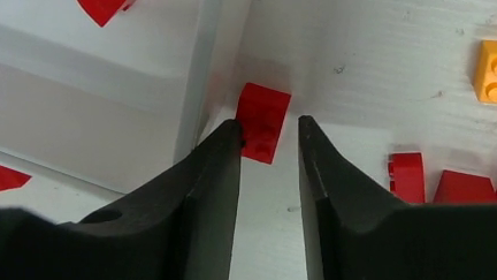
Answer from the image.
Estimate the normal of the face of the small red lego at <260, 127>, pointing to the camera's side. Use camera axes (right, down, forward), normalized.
x=-0.15, y=0.42, z=-0.90

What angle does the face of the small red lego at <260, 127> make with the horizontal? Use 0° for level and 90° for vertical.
12°

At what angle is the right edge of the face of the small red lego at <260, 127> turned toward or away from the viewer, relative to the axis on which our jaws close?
toward by 4°

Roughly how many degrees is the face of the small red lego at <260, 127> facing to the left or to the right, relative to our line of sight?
left by 8°

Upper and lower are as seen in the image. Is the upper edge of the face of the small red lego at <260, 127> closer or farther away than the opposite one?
closer

